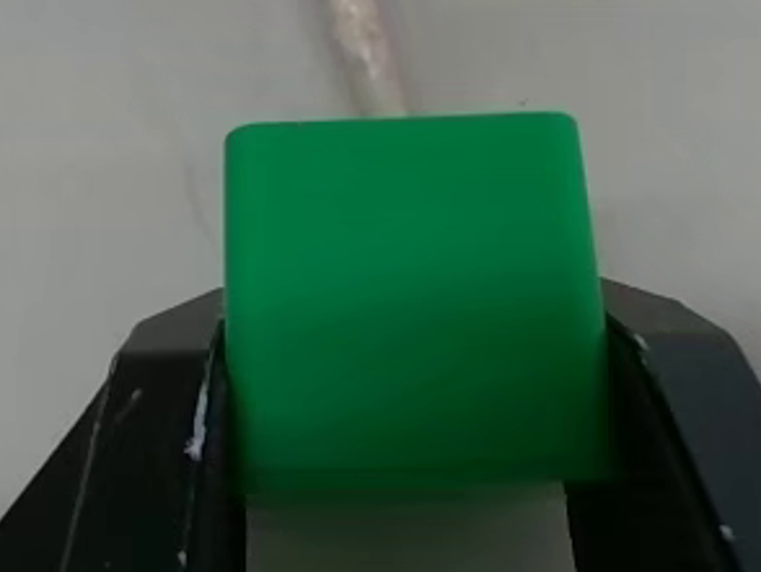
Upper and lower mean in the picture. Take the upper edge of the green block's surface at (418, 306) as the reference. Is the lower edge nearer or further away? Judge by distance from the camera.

Nearer.

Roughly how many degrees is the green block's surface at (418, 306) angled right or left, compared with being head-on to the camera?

4° right.

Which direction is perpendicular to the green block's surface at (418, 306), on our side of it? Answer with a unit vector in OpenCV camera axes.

[0.04, -0.19, -0.98]

